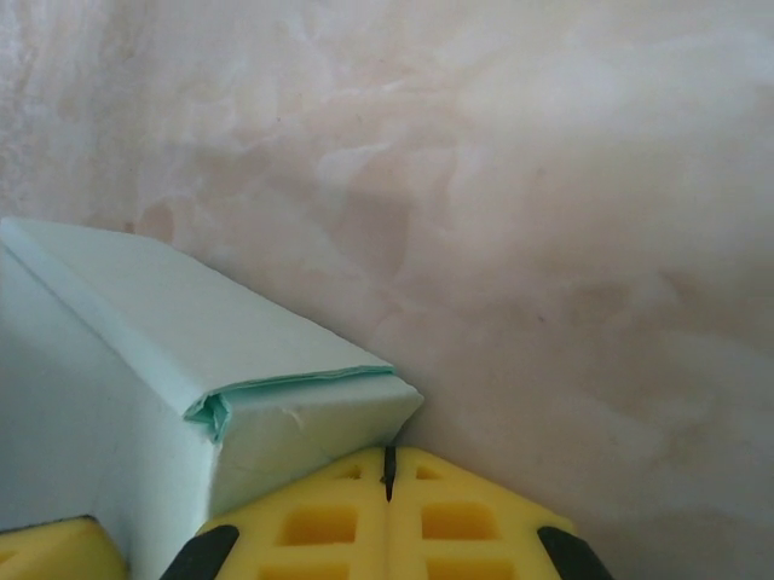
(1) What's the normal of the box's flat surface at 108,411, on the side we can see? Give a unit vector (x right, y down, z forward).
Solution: x=-0.60, y=-0.02, z=-0.80
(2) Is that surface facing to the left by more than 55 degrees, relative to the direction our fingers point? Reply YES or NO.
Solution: NO
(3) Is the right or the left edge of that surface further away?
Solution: left
